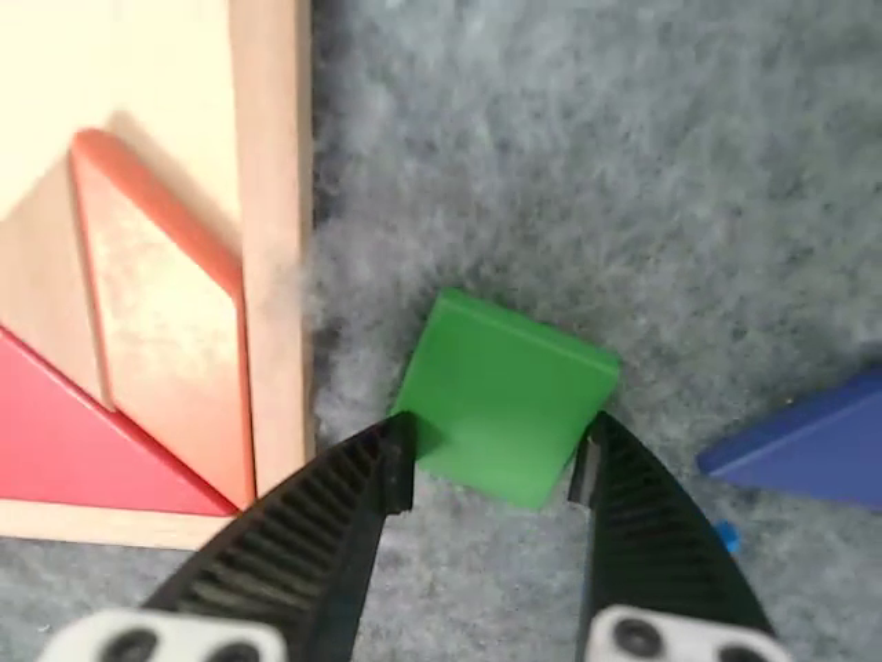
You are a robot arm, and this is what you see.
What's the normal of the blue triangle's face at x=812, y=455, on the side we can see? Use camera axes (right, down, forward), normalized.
[-0.07, 0.39, -0.92]
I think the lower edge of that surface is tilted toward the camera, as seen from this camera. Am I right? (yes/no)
No
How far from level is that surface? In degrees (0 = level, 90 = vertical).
4°
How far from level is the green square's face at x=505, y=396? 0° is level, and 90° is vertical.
5°
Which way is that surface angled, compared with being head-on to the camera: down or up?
Down
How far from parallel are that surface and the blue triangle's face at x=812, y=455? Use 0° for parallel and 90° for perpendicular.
4°
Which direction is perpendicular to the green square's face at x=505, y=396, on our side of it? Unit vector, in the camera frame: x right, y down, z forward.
[-0.11, 0.44, -0.89]
